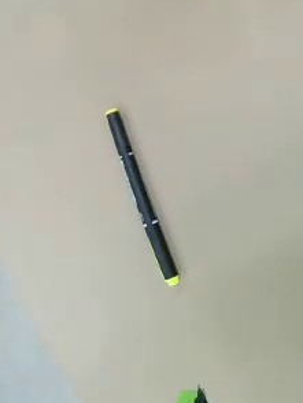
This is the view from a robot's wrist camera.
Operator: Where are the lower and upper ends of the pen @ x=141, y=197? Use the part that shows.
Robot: x=174, y=284 and x=111, y=109
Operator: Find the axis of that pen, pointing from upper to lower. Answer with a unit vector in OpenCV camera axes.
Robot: x=0.35, y=0.94, z=0.03
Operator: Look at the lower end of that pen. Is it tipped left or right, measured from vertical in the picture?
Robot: right
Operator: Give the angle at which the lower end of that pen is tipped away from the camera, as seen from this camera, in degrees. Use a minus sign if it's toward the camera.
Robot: 1
